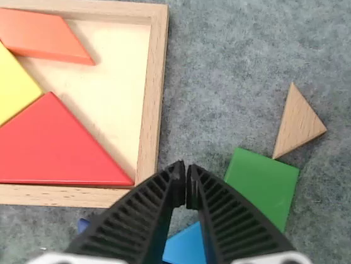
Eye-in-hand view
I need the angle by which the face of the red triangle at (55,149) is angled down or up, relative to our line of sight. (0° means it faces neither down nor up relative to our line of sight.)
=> 12° up
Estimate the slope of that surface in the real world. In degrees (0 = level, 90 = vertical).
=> 3°
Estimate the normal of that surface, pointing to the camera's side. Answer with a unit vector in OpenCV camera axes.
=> [-0.02, -0.25, -0.97]
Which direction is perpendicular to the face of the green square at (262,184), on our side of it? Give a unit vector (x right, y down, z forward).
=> [-0.08, -0.30, -0.95]
